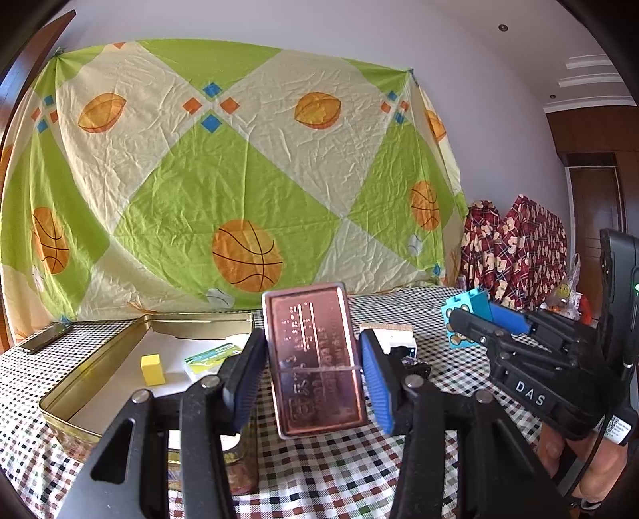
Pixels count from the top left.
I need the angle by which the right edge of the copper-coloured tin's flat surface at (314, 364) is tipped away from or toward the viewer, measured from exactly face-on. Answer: 0 degrees
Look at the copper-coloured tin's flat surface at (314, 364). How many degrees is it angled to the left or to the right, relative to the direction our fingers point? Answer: 2 degrees left
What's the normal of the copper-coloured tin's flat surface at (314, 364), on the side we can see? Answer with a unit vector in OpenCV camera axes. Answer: x=0.02, y=-0.42, z=-0.91
